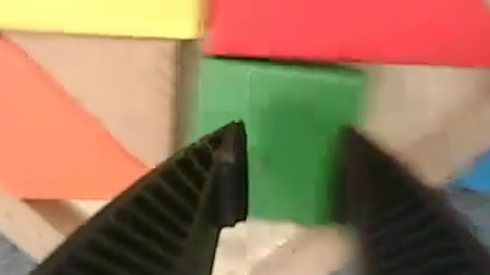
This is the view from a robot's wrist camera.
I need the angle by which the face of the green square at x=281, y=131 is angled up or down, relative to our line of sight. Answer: 23 degrees down
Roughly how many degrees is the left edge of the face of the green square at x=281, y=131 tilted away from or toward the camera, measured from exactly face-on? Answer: 0 degrees
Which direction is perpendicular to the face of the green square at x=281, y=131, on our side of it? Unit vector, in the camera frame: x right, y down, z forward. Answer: x=-0.05, y=0.39, z=-0.92
